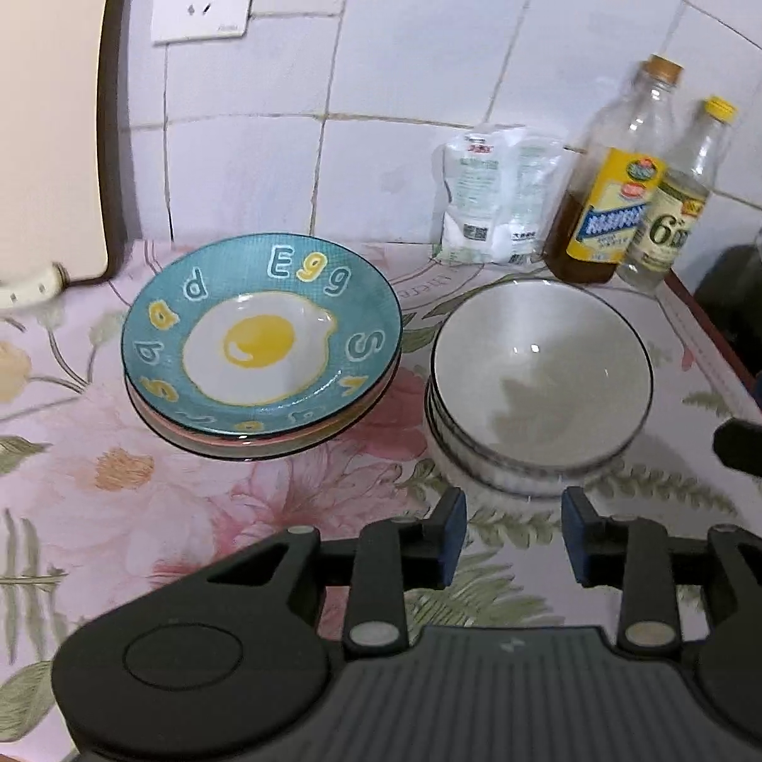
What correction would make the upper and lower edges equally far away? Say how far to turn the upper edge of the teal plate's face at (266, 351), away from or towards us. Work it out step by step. Normal (right, down, forward): x=0.11, y=-0.66, z=-0.74
Result: turn it towards us by 45 degrees
